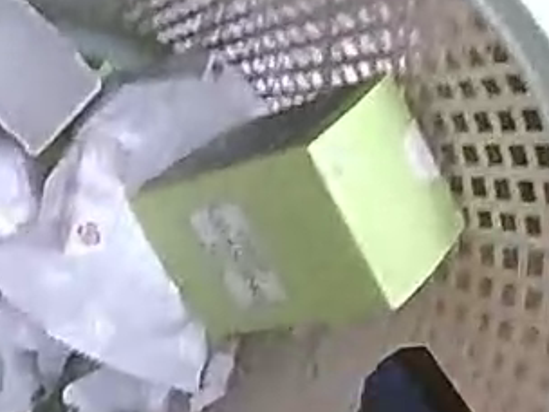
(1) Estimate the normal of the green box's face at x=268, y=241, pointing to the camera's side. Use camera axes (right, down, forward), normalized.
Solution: (-0.56, 0.50, -0.66)
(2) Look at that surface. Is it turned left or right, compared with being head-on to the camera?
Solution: left
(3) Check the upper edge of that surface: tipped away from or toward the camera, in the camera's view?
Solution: toward the camera
